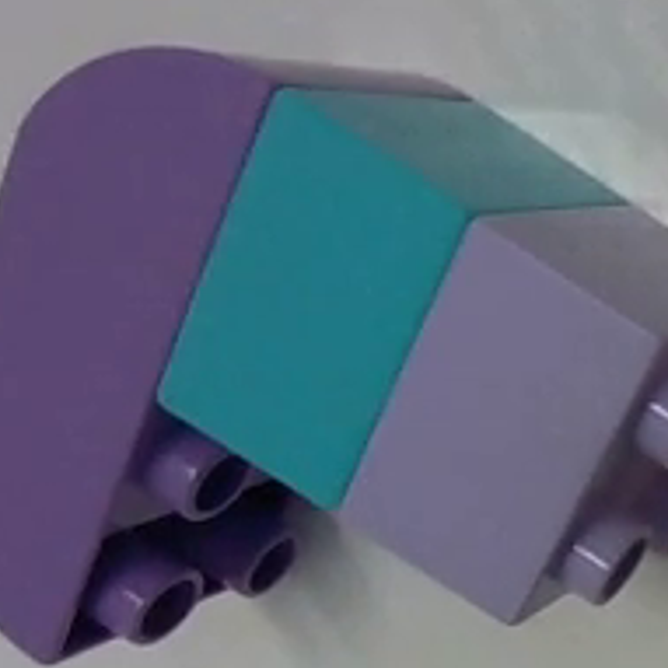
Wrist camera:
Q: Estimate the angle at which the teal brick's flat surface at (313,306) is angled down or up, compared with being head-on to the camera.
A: Down by 7°
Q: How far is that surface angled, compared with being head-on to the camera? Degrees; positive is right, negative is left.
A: -34
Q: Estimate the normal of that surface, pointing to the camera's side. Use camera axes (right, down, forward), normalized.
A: x=-0.55, y=0.12, z=-0.83
